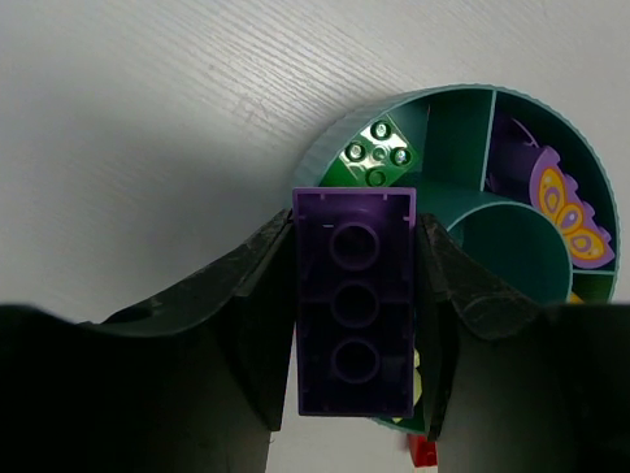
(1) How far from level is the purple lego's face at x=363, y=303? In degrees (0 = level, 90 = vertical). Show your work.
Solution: Normal (right, down, forward): x=-0.09, y=0.14, z=-0.99
Up: x=0.15, y=0.22, z=-0.96
Result: 15 degrees
